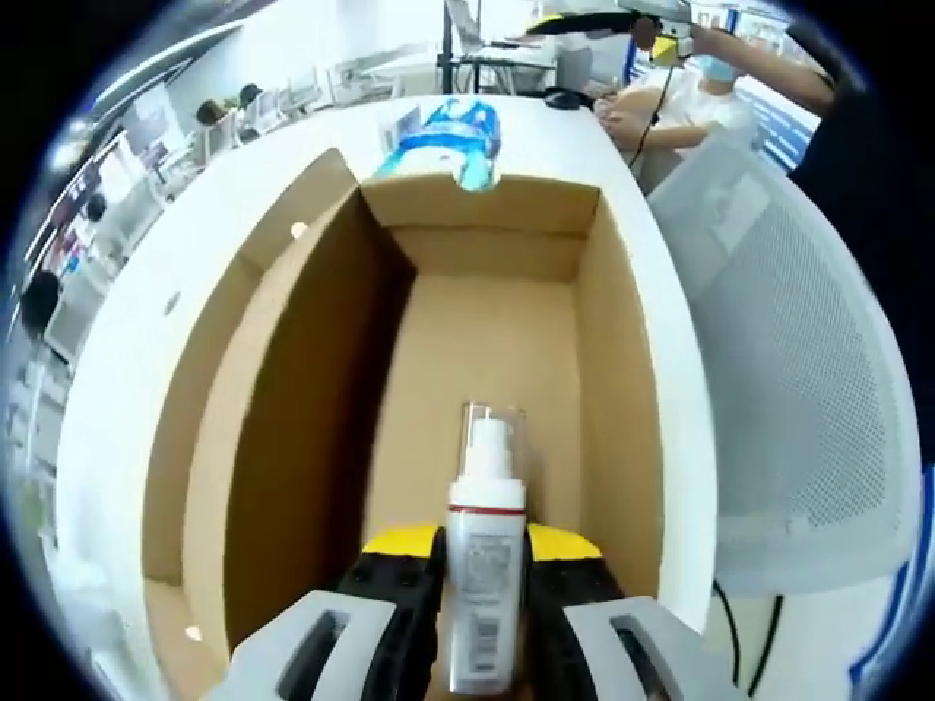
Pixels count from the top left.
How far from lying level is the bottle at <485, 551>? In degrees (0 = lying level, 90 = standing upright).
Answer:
1°
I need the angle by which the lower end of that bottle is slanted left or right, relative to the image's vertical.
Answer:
1° left
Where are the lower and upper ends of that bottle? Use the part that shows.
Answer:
<482, 694> and <488, 404>
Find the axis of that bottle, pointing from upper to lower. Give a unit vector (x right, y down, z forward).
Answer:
x=-0.04, y=0.86, z=-0.50
